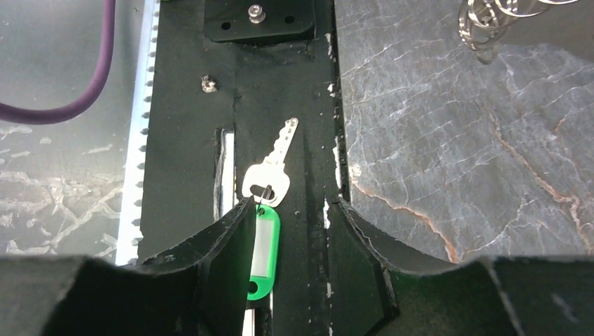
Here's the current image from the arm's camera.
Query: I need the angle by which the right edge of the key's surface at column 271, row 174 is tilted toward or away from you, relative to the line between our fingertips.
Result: 4 degrees toward
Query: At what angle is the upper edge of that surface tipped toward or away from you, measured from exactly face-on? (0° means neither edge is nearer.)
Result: 14 degrees away
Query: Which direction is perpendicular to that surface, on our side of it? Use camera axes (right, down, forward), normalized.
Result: x=-0.06, y=-0.25, z=-0.97
